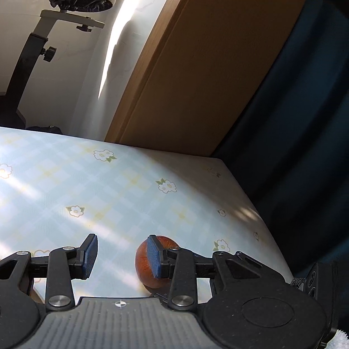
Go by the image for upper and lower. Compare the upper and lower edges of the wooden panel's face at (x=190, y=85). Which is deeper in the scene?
Lower

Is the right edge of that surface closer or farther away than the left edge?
Farther away

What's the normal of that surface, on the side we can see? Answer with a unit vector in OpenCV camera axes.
(0.38, 0.72, -0.58)

